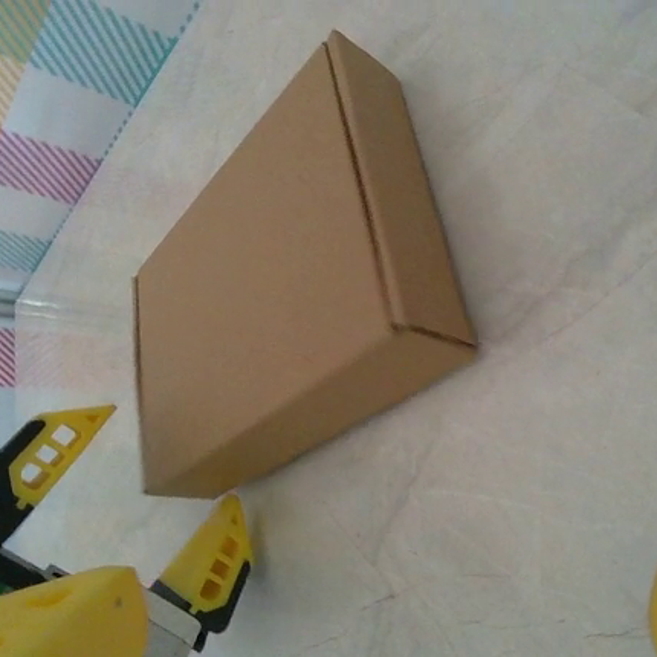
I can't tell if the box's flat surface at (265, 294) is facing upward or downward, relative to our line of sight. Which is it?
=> Up.
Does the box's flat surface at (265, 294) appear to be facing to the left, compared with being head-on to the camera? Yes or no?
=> Yes.
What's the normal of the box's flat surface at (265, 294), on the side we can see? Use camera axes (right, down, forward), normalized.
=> x=-0.77, y=-0.16, z=-0.61
